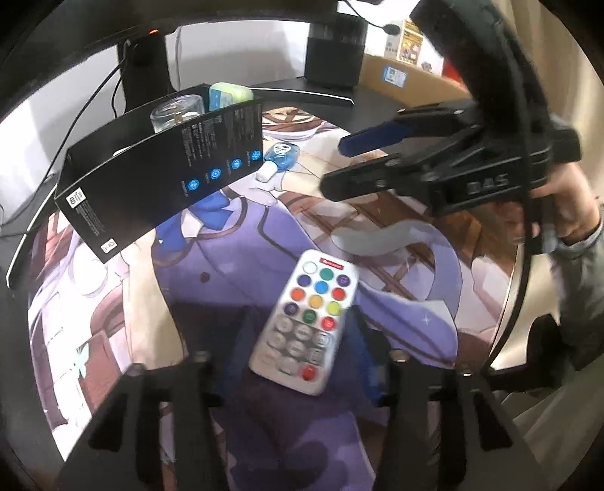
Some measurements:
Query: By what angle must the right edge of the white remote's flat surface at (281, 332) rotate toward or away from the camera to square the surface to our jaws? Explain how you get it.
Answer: Normal (right, down, forward): x=-0.01, y=-0.59, z=-0.81
Line between the fingertips: x=1.00, y=0.01, z=0.02
Result: turn it away from the camera by 2°
